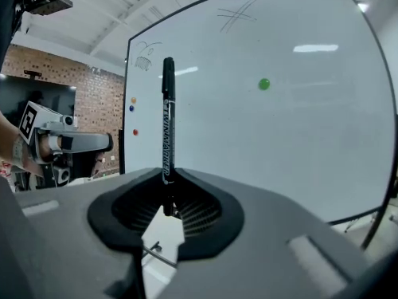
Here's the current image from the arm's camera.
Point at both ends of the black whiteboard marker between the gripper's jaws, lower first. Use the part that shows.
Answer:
(x=168, y=215) and (x=169, y=57)
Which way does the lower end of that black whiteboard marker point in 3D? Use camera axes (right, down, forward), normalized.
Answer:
x=0.01, y=0.99, z=0.11
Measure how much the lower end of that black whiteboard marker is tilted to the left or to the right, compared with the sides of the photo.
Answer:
0 degrees
